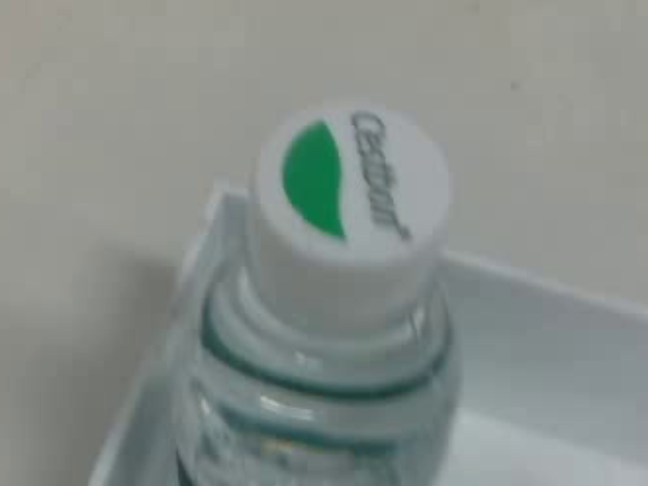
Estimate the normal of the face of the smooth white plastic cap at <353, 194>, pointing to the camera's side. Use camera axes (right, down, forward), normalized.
[0.05, -0.55, -0.83]

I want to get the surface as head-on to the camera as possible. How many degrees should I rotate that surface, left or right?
Turn it left by 5 degrees

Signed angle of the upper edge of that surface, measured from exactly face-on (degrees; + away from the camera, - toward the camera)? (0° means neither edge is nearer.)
36

